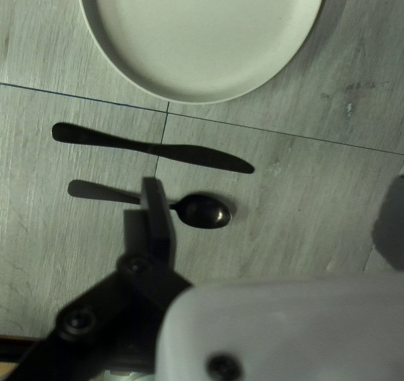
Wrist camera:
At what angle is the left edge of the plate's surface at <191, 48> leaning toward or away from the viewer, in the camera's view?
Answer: 17 degrees toward the viewer.
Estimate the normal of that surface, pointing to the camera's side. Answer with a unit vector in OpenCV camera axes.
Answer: x=0.32, y=0.25, z=-0.92
